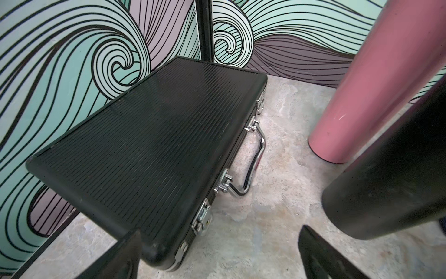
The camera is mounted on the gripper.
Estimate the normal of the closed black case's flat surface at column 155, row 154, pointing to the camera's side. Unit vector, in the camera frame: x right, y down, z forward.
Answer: [-0.02, -0.65, -0.76]
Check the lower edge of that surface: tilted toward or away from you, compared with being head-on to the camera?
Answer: toward
